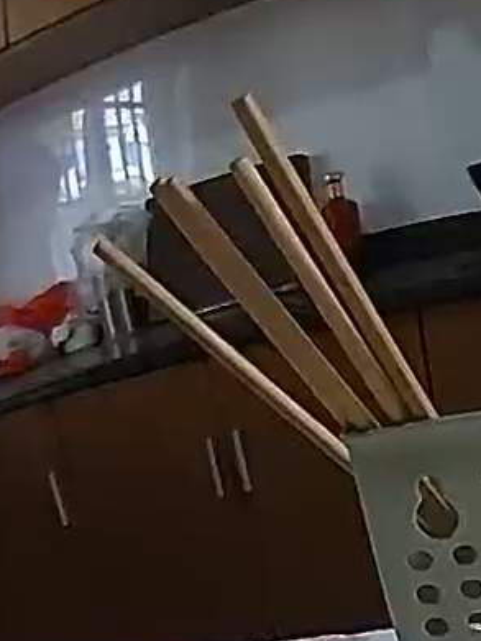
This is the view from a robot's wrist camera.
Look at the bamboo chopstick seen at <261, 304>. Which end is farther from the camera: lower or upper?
lower
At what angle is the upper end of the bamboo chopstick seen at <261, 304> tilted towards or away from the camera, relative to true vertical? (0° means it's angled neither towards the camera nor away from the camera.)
14° towards
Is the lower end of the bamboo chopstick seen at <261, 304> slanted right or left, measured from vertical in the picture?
right
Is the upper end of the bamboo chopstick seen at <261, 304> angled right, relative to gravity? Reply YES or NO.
NO
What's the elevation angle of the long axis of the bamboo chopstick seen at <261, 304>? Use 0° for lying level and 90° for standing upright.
60°
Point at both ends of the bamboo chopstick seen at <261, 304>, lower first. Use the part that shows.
<366, 430> and <160, 178>
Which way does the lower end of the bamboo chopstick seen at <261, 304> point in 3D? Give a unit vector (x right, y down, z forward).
x=0.64, y=0.73, z=0.24
